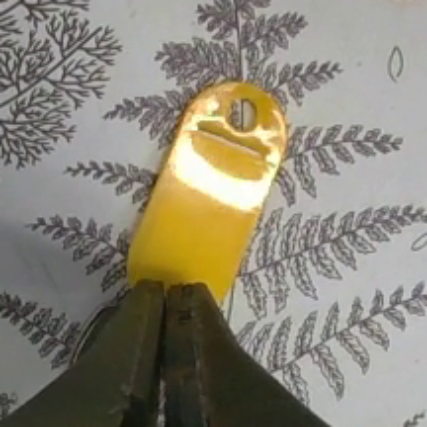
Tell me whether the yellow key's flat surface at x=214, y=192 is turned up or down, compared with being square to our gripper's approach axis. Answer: up
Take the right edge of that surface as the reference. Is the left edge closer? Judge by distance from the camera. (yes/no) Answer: yes
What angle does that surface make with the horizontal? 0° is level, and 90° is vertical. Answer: 5 deg
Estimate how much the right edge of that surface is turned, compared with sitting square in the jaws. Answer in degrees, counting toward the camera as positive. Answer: -9
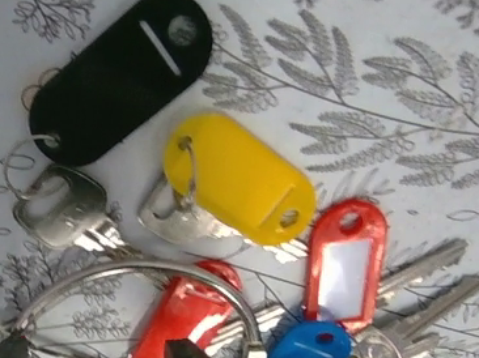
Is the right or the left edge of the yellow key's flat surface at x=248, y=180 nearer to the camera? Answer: left
